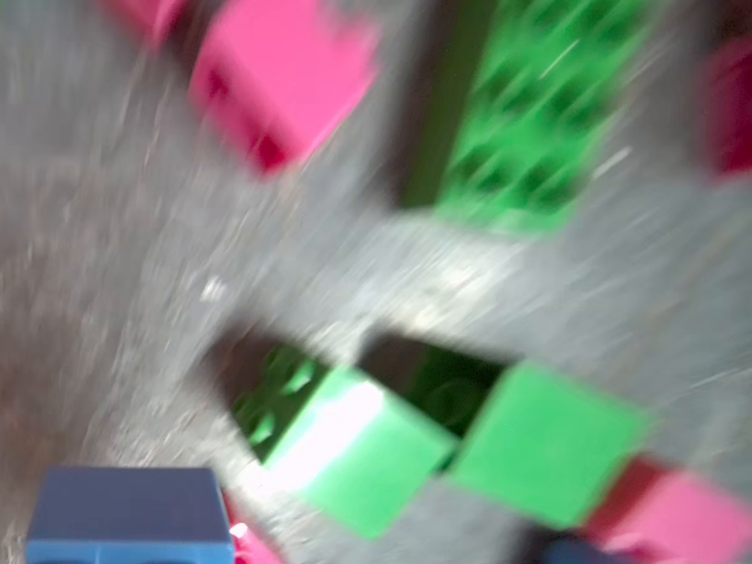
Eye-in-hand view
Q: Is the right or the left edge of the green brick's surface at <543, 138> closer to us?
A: left
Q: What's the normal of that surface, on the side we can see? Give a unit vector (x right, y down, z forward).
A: (0.45, 0.05, -0.89)
